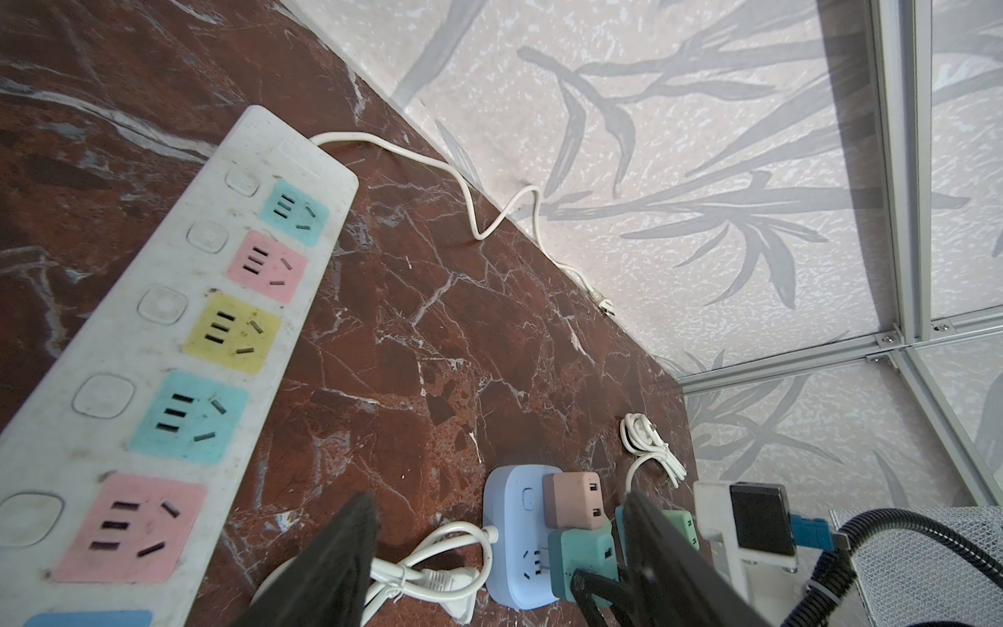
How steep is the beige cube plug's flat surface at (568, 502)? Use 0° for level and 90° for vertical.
87 degrees
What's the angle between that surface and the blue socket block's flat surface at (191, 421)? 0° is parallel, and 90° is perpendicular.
88 degrees
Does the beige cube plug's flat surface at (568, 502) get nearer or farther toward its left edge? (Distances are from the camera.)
farther
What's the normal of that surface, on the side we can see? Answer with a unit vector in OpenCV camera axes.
[-0.66, -0.30, -0.69]
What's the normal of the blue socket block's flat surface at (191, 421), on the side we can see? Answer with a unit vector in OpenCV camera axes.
[0.74, -0.31, -0.60]
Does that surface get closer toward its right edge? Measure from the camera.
no
